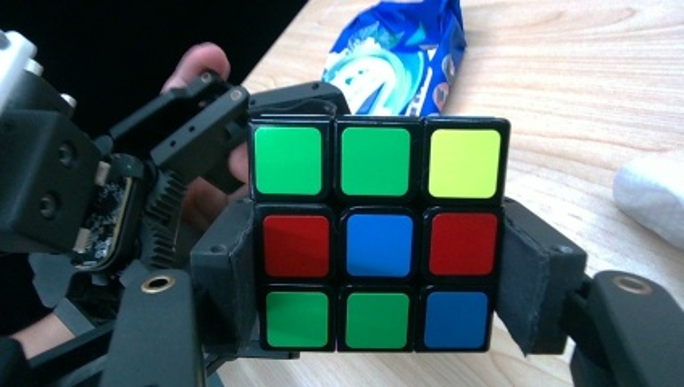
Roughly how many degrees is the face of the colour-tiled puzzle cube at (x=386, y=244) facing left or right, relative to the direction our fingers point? right by 2°
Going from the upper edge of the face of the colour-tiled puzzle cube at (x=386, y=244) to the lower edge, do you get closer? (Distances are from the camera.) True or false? false
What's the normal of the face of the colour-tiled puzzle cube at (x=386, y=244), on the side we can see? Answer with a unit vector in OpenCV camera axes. x=0.04, y=0.15, z=-0.99
